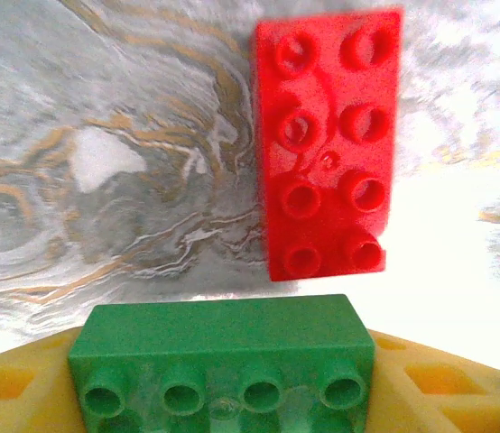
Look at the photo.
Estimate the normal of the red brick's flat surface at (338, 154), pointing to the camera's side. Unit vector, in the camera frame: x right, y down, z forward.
x=0.07, y=0.31, z=-0.95

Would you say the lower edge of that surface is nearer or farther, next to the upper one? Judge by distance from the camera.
Farther.

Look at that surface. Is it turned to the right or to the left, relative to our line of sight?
Right.

